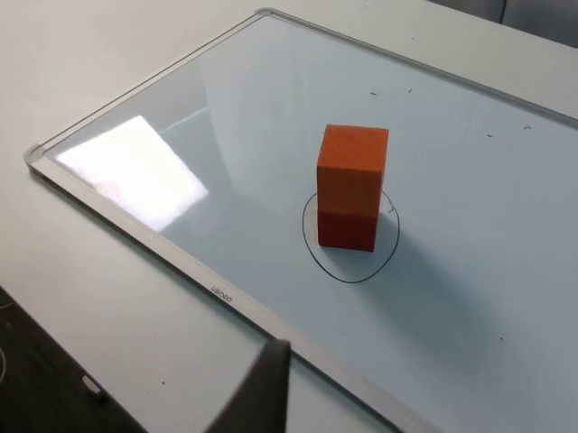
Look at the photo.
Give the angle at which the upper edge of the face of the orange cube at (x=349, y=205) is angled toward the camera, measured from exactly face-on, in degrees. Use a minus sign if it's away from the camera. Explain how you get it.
Normal (right, down, forward): (-0.21, 0.76, -0.62)
Result: 49

